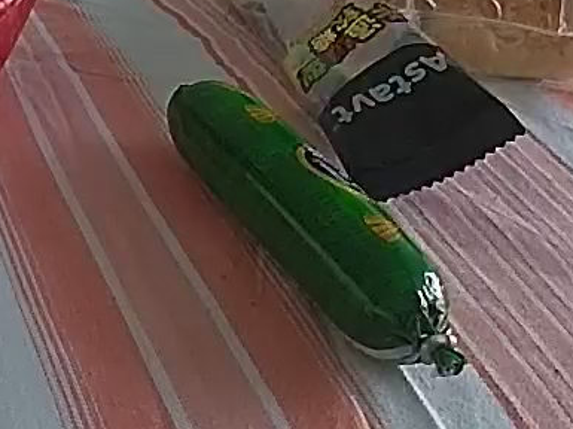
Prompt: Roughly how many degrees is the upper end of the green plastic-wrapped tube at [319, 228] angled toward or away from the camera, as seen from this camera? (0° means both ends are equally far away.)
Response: 42° away from the camera.

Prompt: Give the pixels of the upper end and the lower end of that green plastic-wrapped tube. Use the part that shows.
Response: [175, 90] and [455, 374]

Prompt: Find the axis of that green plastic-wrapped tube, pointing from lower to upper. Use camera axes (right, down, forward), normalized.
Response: [-0.52, -0.54, 0.66]

